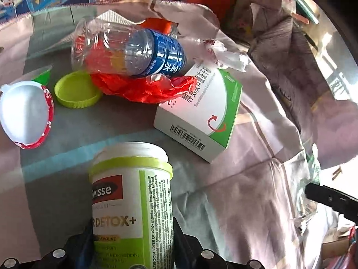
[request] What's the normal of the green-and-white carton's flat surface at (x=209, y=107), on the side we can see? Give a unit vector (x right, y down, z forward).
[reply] x=0.35, y=-0.53, z=-0.77
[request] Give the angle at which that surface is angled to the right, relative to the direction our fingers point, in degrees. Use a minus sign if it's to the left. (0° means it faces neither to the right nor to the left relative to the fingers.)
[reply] 7
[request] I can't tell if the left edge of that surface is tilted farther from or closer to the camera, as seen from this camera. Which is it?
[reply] Closer to the camera.
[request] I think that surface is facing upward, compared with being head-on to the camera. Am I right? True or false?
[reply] True.
